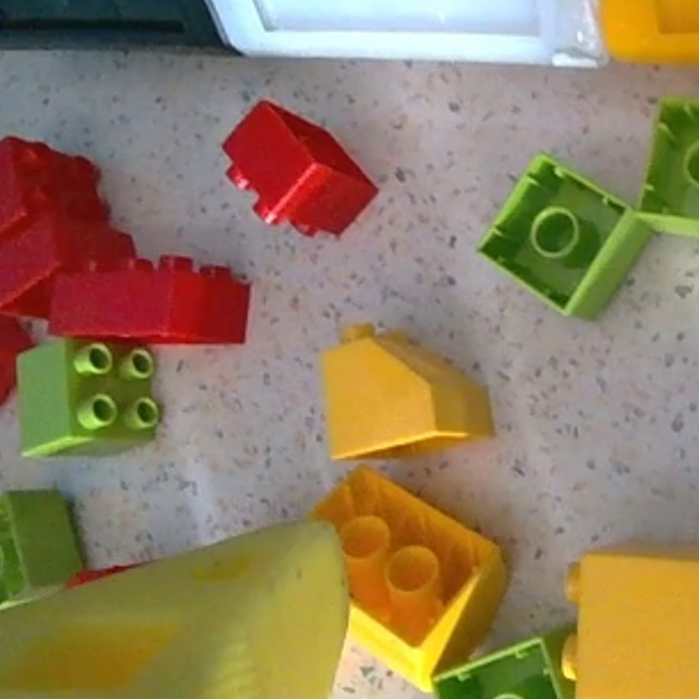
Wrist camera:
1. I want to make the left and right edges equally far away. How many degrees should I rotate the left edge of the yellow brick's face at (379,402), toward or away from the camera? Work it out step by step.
Normal (right, down, forward): [-0.59, -0.12, -0.80]
Result: turn it toward the camera by 34°
